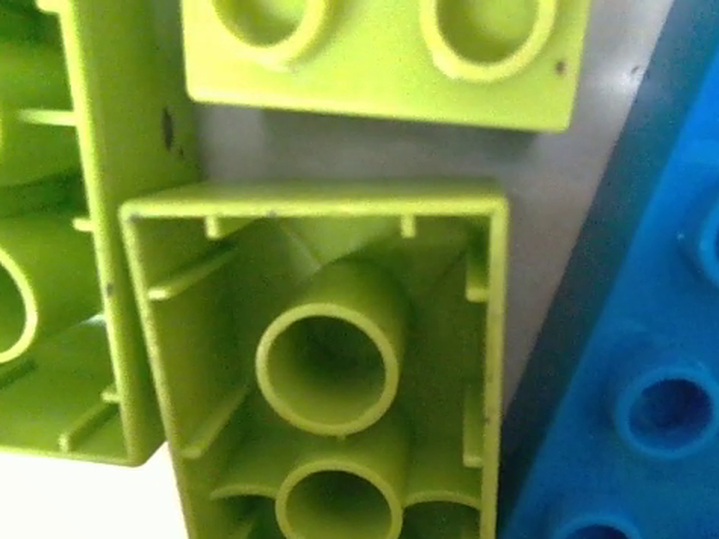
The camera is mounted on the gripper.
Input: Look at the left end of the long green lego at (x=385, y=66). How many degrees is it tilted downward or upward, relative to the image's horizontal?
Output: upward by 4°
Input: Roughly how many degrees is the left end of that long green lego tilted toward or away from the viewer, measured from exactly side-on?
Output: away from the viewer by 8°
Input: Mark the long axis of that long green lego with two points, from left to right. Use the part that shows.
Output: (x=184, y=53) and (x=579, y=80)
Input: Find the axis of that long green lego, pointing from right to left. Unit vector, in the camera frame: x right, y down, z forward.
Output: (-0.99, -0.08, 0.15)
